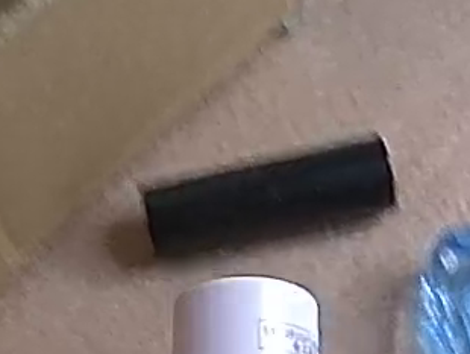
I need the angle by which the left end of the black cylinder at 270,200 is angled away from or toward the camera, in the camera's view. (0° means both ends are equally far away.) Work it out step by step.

Ends: left 147,227; right 392,174
Axis, right to left (right, down, forward): x=-0.98, y=0.21, z=-0.03
Result: Toward by 3 deg.

